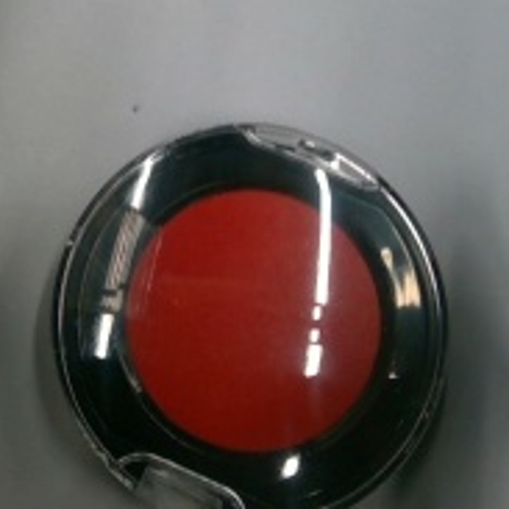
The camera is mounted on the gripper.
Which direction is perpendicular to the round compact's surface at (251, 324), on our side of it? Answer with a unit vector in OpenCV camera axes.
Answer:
[0.12, -0.14, -0.98]
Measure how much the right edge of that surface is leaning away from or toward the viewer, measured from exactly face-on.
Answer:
Away by 6 degrees
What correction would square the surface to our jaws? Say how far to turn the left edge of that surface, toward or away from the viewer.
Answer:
Turn it away from the viewer by 2 degrees
